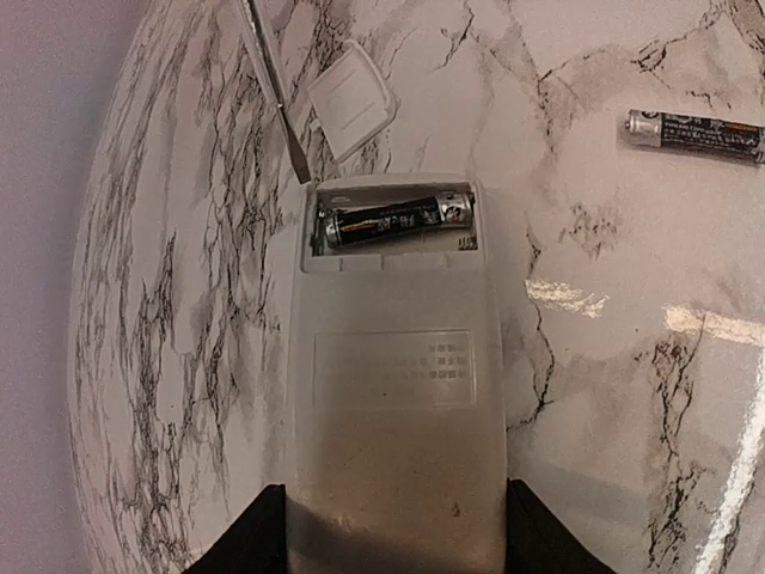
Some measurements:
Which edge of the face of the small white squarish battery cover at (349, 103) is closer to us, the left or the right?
right
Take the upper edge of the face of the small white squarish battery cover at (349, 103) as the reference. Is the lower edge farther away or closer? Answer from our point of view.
closer
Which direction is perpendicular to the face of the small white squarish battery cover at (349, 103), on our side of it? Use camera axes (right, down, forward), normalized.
x=-0.55, y=-0.11, z=-0.82
